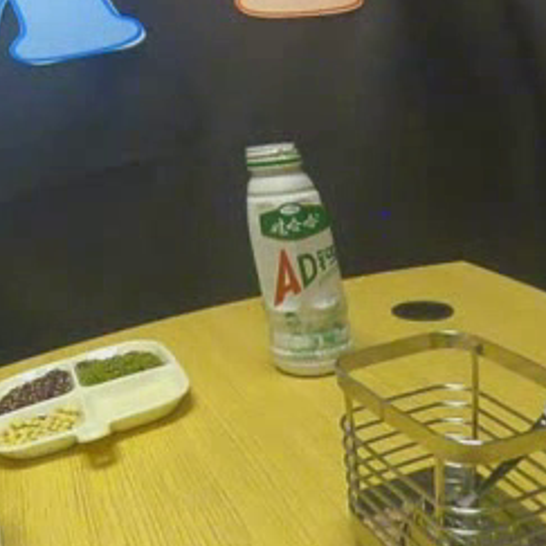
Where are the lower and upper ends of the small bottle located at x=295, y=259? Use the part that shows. x=318, y=376 and x=267, y=145
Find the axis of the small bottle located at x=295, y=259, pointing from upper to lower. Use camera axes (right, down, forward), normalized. (0.16, 0.98, 0.14)
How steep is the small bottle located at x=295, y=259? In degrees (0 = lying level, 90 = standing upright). 84°.
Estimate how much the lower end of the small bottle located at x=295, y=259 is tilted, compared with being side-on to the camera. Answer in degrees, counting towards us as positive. -7
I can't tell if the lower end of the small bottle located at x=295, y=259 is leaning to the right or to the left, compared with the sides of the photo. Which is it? To the right.
